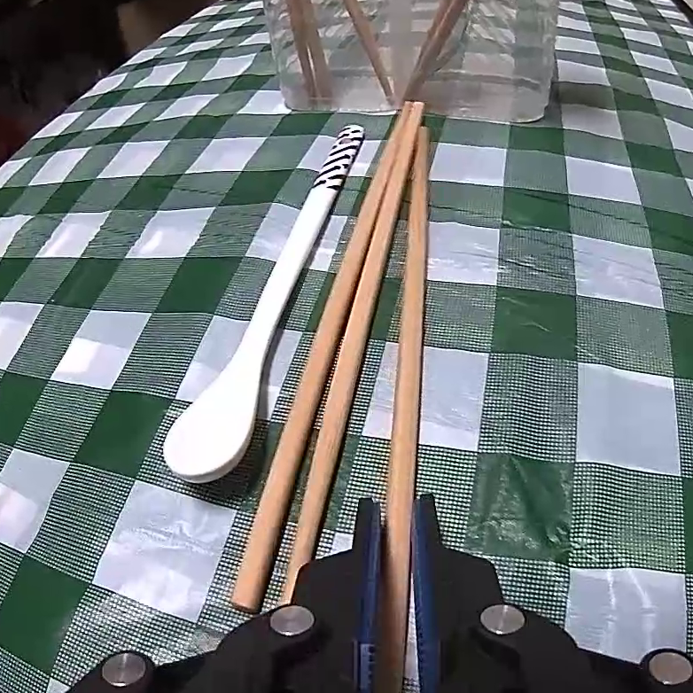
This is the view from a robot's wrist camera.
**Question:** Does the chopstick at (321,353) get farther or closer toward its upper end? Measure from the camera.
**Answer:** Farther

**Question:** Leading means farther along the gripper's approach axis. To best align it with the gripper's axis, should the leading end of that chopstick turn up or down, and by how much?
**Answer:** Turn it 41° down

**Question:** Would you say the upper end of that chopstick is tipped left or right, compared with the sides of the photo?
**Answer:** Right

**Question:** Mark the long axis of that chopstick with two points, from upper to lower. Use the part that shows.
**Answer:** (409,100) and (245,611)

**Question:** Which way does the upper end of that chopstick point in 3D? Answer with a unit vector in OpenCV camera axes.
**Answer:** (0.23, -0.77, 0.60)

